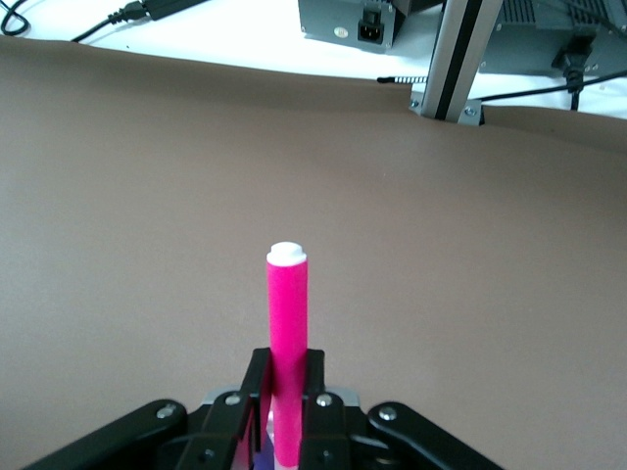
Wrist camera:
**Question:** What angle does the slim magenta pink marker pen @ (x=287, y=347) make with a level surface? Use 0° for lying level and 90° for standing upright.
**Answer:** 48°

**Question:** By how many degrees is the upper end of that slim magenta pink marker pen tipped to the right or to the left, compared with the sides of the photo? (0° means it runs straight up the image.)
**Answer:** 1° right

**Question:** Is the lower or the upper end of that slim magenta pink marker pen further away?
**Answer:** Lower

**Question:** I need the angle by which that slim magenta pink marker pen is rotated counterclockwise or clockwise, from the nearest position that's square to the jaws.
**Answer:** 3° CW

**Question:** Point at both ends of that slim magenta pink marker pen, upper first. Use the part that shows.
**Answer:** (x=288, y=242) and (x=286, y=469)

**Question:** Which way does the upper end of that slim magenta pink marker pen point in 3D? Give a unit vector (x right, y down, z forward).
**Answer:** [0.03, -0.94, -0.35]

